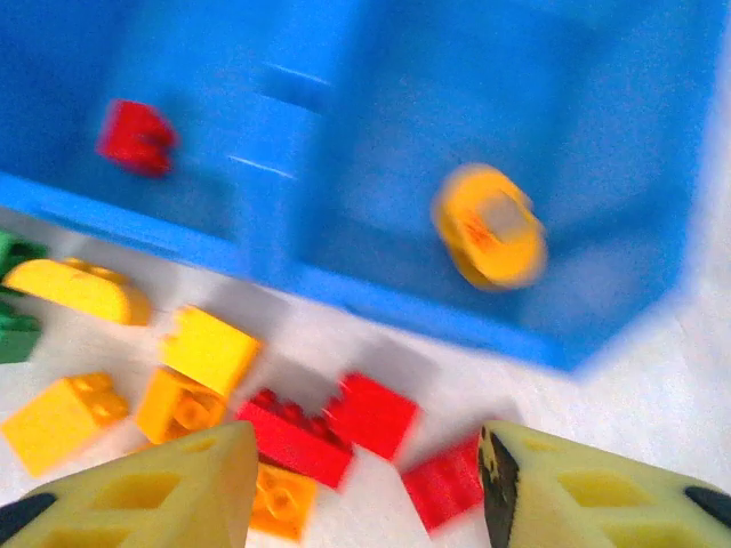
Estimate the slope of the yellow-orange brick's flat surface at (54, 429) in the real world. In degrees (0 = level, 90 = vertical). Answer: 3°
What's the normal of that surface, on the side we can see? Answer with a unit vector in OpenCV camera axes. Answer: x=0.02, y=-0.14, z=-0.99
